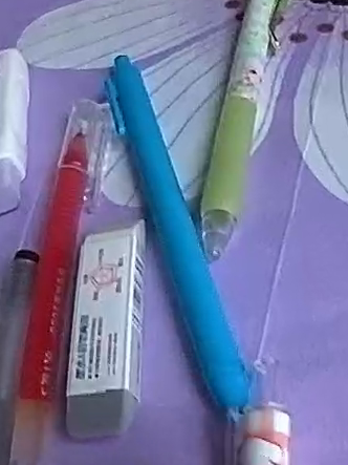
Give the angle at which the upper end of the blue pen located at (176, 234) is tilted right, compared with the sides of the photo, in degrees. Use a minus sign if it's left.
-19
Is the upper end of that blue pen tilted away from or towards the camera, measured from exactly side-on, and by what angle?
away from the camera by 44 deg
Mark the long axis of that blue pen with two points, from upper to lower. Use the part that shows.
(116, 57) and (239, 412)
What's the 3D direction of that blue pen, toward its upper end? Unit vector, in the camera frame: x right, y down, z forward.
x=-0.25, y=-0.72, z=0.64
